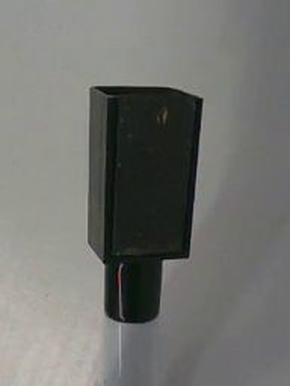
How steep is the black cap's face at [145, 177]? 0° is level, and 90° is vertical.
24 degrees
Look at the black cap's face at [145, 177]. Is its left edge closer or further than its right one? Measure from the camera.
closer
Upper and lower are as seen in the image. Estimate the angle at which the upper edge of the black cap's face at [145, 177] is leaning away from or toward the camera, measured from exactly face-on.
toward the camera by 11 degrees
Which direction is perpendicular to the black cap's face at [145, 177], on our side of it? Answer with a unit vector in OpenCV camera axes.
x=0.19, y=0.20, z=-0.96
